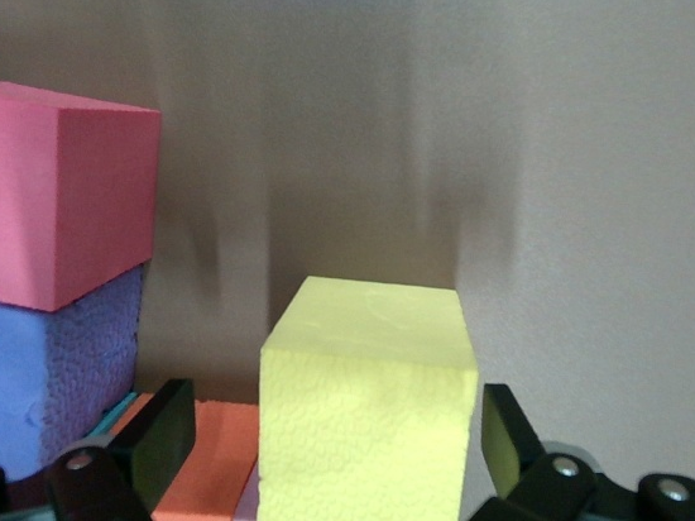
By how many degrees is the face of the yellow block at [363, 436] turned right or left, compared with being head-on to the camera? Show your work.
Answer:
Normal (right, down, forward): x=-0.10, y=0.28, z=-0.95
Result: Left by 5°
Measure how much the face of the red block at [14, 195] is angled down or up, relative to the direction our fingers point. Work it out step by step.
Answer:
Normal (right, down, forward): x=-0.07, y=0.28, z=-0.96
Fingers: x=0.05, y=-0.16, z=0.99
Result: Down by 7°
